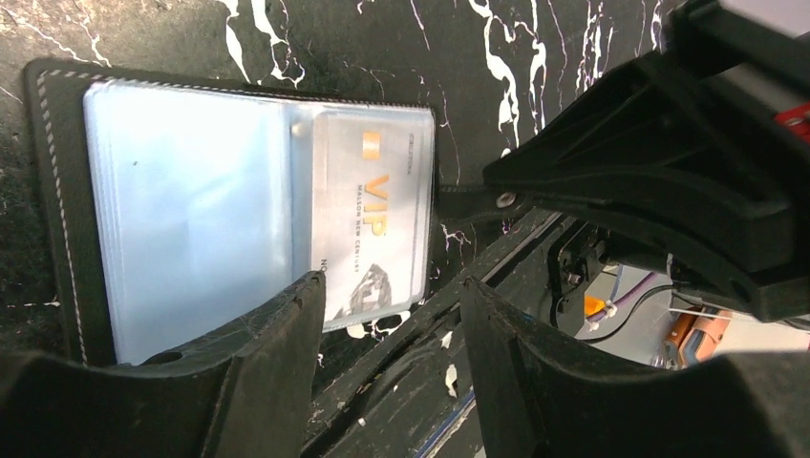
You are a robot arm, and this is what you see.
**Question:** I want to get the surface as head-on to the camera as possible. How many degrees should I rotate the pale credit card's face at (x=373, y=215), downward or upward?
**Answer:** turn it 12° upward

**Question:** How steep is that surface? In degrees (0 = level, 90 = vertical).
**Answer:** 2°

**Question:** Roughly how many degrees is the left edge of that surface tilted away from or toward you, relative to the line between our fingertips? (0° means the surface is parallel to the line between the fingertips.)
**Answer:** 40° toward me

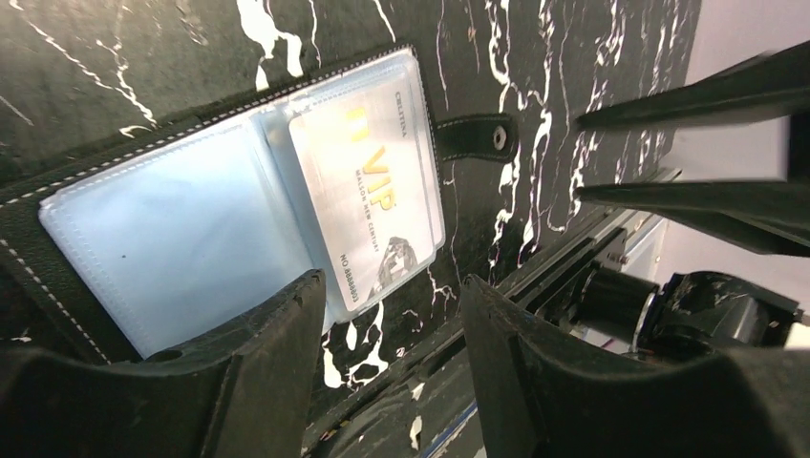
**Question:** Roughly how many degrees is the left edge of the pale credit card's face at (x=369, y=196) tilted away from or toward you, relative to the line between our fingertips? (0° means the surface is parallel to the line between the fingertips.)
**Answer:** 44° toward me

